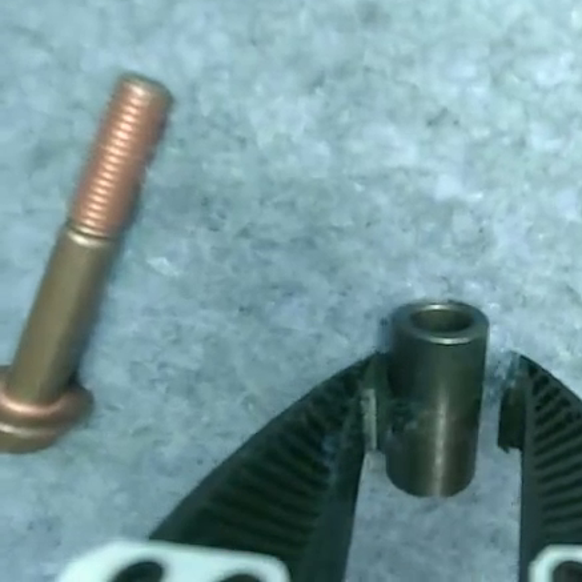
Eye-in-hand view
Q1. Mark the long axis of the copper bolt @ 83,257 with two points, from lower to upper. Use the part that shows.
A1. 17,452 and 146,78

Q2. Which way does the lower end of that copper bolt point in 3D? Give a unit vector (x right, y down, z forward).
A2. (-0.37, 0.85, 0.38)

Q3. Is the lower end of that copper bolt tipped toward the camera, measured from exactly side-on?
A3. no

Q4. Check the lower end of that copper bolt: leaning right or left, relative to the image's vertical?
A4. left

